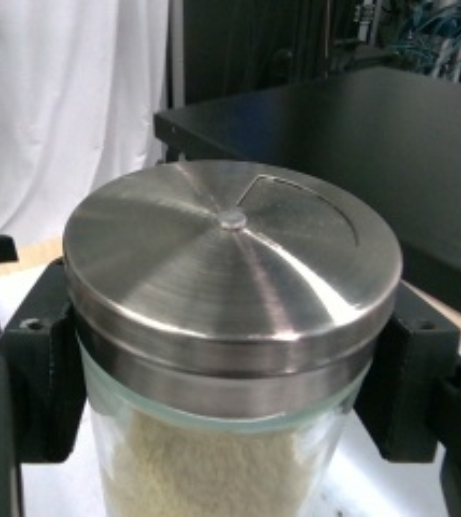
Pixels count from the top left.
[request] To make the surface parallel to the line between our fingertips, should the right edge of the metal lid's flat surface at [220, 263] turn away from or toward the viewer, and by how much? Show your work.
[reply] Normal (right, down, forward): [0.09, -0.81, -0.58]
Line between the fingertips: [0.99, 0.01, 0.14]
Result: 0°.
